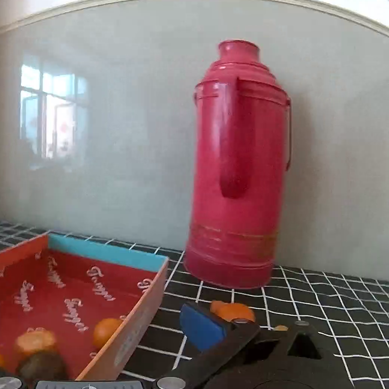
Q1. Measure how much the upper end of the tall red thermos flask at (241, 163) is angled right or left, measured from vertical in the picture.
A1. Right by 4°.

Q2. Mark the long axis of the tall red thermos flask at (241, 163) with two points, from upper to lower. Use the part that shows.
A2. (240, 40) and (222, 286)

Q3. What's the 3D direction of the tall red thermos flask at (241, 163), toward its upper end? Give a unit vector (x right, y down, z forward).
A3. [0.10, -0.98, -0.17]

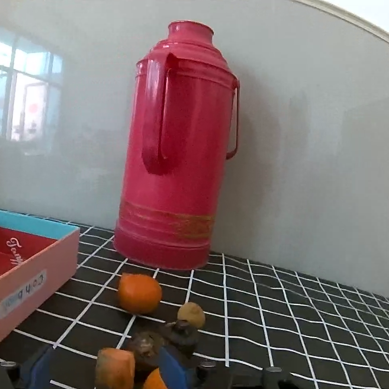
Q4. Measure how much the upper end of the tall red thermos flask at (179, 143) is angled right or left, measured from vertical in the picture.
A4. Right by 7°.

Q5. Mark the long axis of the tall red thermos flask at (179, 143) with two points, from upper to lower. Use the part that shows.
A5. (189, 21) and (160, 267)

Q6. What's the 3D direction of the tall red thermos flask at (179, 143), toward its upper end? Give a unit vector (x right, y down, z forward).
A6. [0.18, -0.96, -0.20]

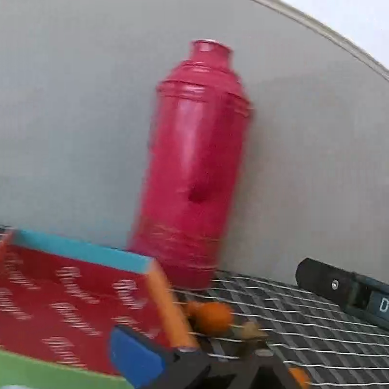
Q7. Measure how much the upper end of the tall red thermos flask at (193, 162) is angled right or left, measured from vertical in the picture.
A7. Right by 11°.

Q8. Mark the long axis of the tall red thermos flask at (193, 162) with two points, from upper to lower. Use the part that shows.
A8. (210, 40) and (162, 281)

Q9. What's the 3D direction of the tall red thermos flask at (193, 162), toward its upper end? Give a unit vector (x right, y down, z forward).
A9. [0.26, -0.96, -0.09]

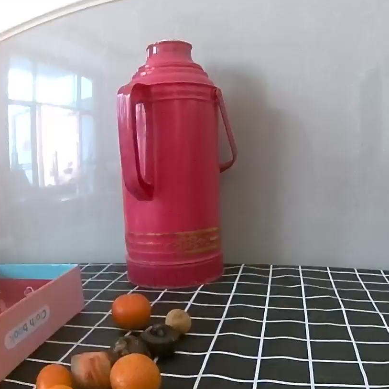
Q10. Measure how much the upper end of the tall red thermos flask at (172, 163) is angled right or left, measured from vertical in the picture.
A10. Left by 3°.

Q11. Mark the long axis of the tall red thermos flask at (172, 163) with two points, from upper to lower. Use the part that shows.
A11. (168, 40) and (180, 288)

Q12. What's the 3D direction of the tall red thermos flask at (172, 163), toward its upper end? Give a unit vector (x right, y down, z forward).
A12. [-0.05, -0.99, -0.09]

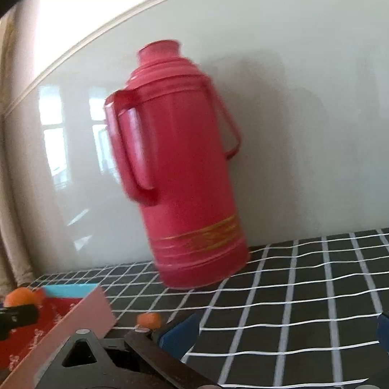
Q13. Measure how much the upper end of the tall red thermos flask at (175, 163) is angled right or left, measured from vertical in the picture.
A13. Left by 14°.

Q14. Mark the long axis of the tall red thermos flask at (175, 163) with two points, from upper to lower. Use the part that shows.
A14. (153, 42) and (212, 283)

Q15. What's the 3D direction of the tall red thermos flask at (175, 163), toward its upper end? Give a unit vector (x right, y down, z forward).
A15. [-0.27, -0.95, -0.13]

